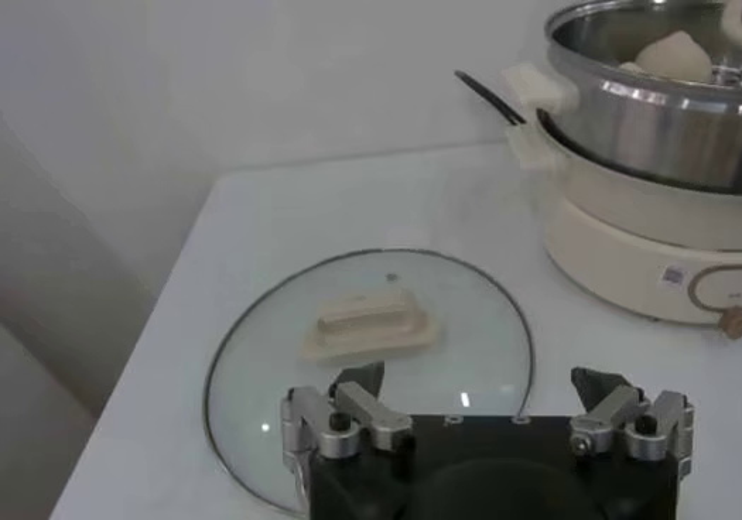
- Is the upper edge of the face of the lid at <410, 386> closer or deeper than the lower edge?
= Deeper
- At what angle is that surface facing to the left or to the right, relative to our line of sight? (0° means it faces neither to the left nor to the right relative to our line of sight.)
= To the left by 5 degrees
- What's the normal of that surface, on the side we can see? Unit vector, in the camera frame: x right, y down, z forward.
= [-0.12, -0.77, -0.63]
